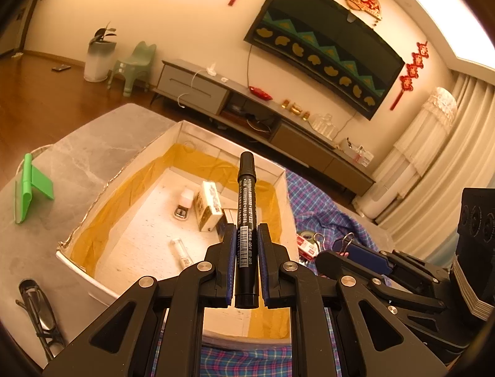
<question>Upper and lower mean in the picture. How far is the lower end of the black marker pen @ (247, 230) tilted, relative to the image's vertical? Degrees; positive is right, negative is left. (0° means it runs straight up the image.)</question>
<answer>0</answer>
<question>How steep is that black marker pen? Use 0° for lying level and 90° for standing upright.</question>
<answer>7 deg</answer>
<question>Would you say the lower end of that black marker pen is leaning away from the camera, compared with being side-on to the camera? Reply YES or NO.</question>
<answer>NO</answer>
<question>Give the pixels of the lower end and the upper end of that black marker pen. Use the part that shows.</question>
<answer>(247, 309) and (247, 151)</answer>
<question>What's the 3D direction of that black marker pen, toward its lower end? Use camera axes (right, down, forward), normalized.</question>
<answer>x=0.00, y=0.74, z=-0.67</answer>
